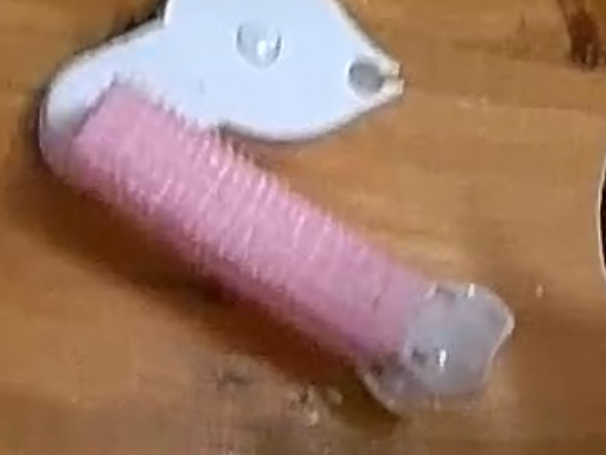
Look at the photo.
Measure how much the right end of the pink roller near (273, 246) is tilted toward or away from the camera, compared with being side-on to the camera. 15 deg away from the camera
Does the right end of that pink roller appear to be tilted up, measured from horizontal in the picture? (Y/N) N
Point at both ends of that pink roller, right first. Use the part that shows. (481, 383) and (71, 101)
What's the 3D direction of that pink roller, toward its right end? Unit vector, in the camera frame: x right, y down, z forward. [0.79, 0.56, 0.26]
